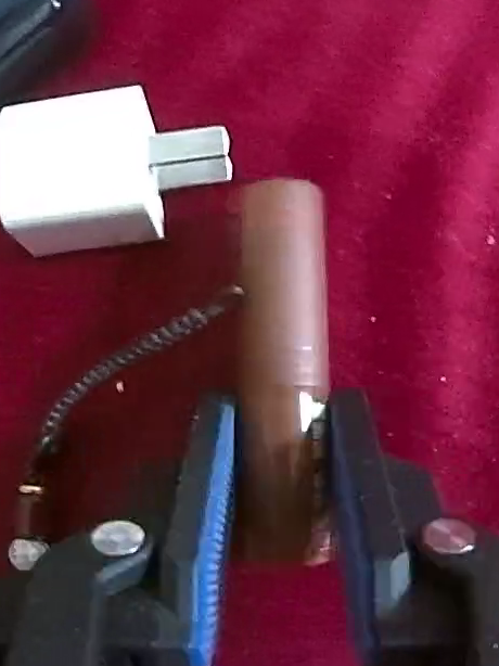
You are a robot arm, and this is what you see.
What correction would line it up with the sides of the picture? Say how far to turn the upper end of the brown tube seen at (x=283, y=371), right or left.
turn it left by 2 deg
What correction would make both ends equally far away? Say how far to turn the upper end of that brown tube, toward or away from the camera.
turn it toward the camera by 5 deg
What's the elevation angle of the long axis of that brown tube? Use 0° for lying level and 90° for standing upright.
2 deg
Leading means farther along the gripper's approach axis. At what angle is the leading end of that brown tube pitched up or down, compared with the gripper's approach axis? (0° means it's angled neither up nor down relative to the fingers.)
up by 59 deg
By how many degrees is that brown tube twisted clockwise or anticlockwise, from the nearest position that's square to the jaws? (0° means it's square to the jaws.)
clockwise by 2 deg
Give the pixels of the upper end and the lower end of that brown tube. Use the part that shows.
(x=288, y=180) and (x=277, y=561)
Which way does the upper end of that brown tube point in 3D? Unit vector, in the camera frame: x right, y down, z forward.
(0.04, -0.99, 0.14)
